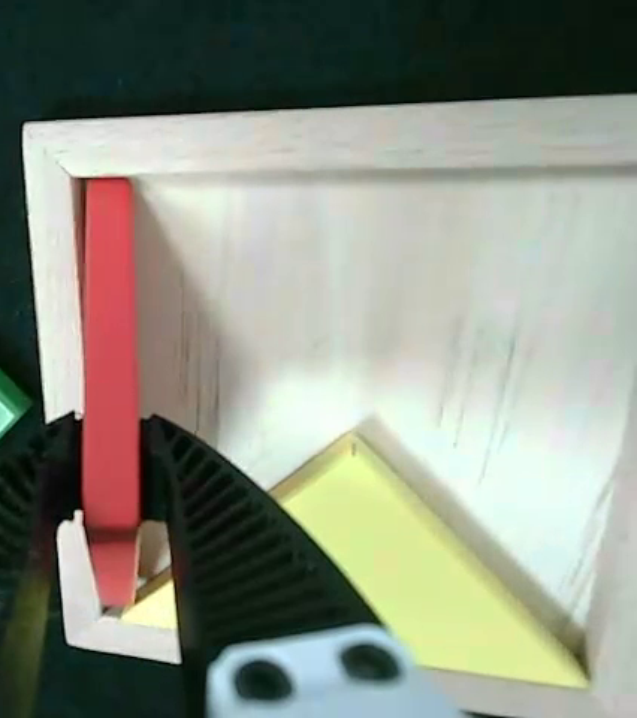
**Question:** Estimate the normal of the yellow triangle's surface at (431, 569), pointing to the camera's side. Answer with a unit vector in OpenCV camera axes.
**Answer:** x=0.02, y=0.33, z=-0.95

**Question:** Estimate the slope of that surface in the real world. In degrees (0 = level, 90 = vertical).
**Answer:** 2 degrees

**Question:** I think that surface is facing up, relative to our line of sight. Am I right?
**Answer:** No

